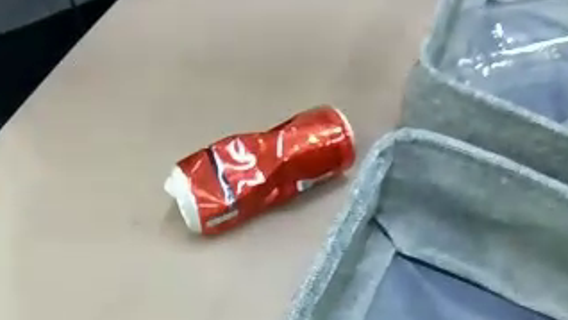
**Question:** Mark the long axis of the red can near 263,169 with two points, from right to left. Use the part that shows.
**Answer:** 352,131 and 176,209

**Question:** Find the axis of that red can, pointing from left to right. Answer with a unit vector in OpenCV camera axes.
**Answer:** (0.87, -0.39, 0.32)

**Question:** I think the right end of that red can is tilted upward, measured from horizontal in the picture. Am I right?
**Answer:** Yep.

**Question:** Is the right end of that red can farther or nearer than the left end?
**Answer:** Farther.

